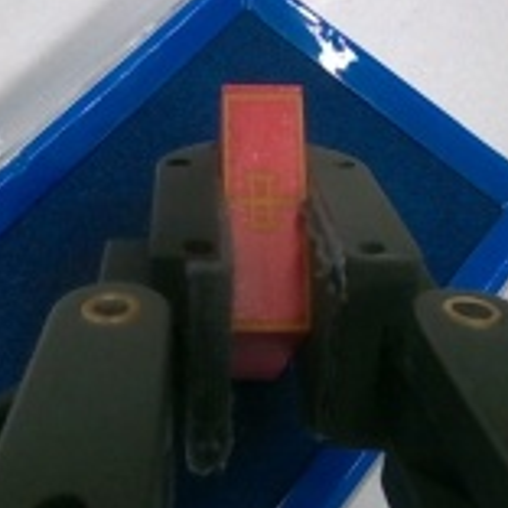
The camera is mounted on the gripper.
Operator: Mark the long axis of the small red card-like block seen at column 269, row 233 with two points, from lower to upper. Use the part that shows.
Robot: column 279, row 379 and column 259, row 84
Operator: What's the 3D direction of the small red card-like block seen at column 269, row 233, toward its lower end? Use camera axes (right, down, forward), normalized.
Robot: x=0.06, y=0.96, z=-0.26
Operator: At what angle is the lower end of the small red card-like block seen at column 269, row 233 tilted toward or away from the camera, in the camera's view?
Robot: Toward by 17 degrees.
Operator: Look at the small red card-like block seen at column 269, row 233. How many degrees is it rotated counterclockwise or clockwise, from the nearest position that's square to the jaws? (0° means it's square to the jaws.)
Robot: Counterclockwise by 3 degrees.
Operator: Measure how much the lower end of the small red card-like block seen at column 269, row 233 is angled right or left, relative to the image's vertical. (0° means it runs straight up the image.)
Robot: Right by 4 degrees.
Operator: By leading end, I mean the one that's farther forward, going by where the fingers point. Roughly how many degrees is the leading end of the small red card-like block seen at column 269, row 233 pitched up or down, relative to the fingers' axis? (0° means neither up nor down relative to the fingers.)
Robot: Up by 59 degrees.
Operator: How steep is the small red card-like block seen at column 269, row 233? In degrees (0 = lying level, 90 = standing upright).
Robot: 5 degrees.
